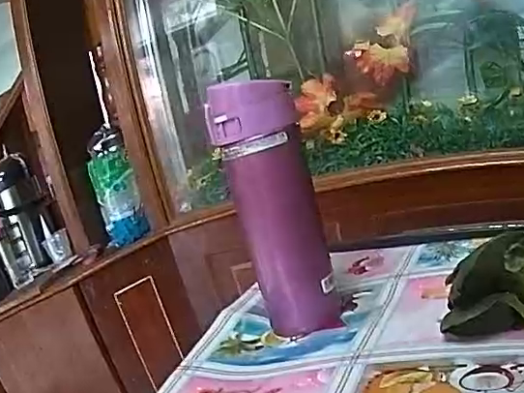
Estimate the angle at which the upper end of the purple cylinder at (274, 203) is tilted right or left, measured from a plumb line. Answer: 2° left.
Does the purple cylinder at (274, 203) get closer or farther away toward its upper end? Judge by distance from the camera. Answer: Closer.
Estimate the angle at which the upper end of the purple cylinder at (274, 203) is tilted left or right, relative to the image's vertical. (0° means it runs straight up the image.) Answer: 16° left.
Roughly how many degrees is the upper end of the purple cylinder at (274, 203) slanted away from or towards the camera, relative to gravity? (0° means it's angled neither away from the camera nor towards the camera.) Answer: 1° towards the camera.
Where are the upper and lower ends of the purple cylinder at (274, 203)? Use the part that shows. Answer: (239, 75) and (314, 334)
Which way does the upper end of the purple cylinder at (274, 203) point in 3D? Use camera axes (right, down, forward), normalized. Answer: (-0.31, -0.94, -0.16)
